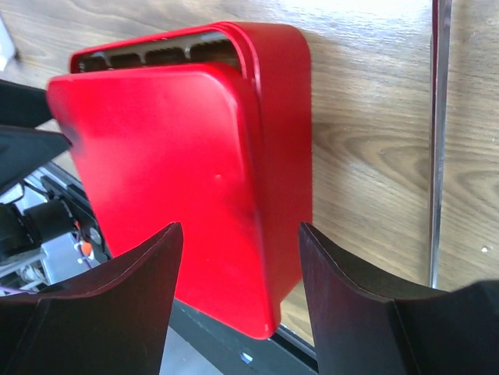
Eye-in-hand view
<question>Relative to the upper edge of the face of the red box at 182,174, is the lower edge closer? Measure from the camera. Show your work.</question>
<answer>Normal (right, down, forward): (-0.56, 0.42, -0.71)
Result: no</answer>
